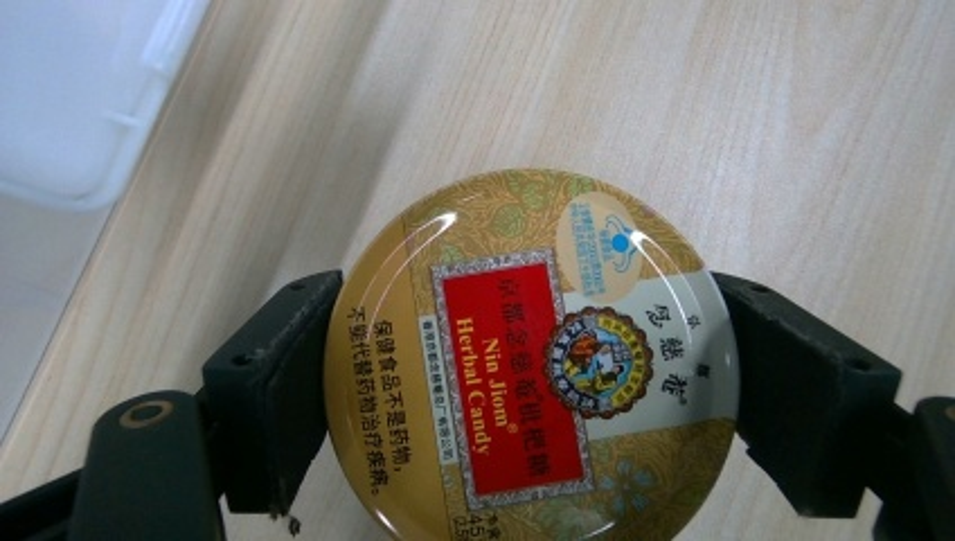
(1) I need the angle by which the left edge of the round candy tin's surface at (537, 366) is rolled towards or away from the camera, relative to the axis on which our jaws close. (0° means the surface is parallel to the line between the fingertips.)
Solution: 0 deg.
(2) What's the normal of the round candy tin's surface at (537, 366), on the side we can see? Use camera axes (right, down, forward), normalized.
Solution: (0.00, -0.07, -1.00)
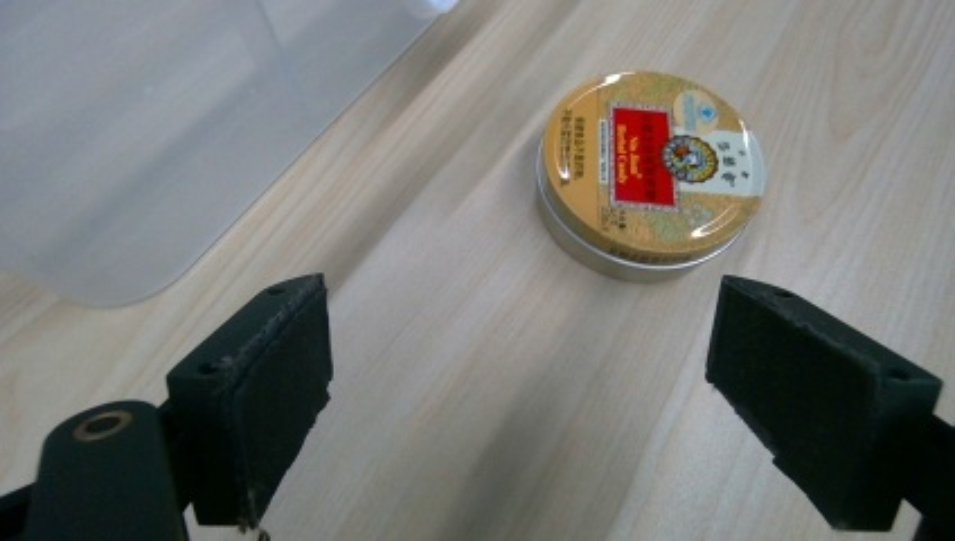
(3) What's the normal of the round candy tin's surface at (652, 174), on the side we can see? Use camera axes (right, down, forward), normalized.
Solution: (0.01, -0.39, -0.92)
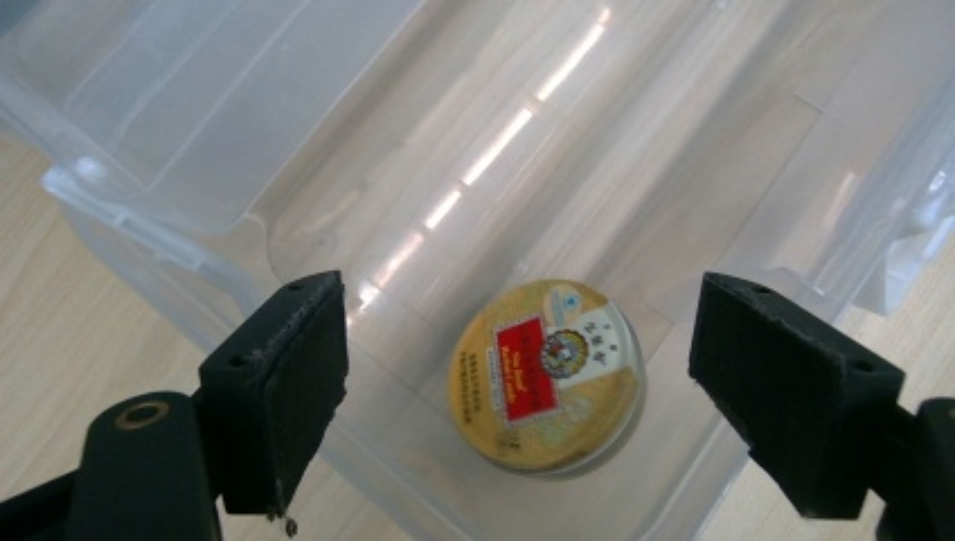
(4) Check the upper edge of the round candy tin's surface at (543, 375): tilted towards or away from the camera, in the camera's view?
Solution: Away.
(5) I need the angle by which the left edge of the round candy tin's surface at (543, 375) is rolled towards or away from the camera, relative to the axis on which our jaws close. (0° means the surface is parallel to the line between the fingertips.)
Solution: 21 deg away.
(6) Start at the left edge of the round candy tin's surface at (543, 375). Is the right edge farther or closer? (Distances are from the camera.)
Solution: Closer.
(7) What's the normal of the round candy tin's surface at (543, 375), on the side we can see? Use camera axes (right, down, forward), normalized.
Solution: (-0.36, -0.38, -0.86)
